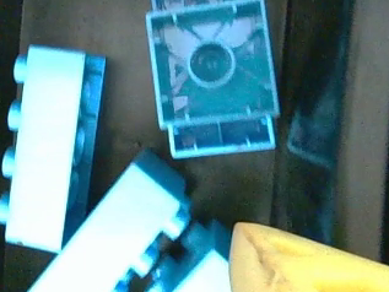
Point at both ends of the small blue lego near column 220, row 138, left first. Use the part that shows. column 169, row 144 and column 274, row 131
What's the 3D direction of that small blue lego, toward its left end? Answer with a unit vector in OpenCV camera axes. [-0.99, 0.13, 0.09]
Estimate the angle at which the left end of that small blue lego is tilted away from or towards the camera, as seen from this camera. Away by 2 degrees
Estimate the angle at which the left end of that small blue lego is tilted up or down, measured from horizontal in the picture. Down by 7 degrees
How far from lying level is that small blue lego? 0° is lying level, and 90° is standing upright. 1 degree
